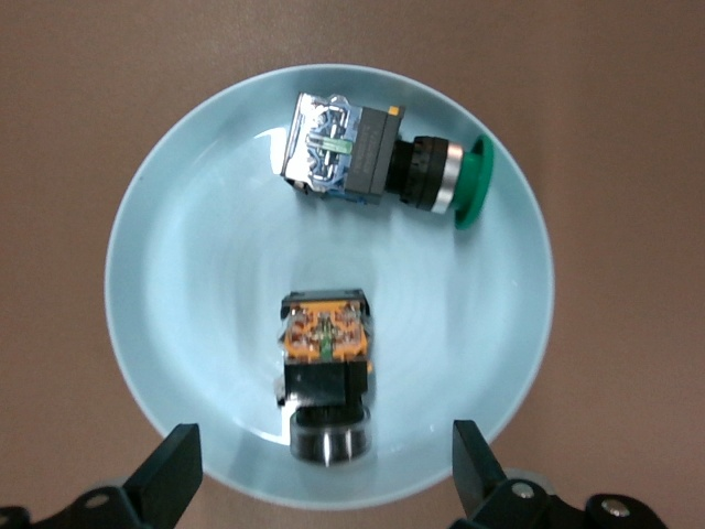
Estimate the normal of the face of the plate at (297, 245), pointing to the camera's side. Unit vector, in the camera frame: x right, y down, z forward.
(0.01, 0.08, -1.00)

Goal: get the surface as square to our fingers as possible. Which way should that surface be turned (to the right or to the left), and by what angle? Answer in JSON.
{"turn": "left", "degrees": 1}

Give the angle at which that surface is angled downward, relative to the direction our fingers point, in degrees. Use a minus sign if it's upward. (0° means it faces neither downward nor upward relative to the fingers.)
0

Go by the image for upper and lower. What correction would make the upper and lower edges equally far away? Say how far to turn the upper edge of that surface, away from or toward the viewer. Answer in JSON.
{"turn": "away", "degrees": 2}

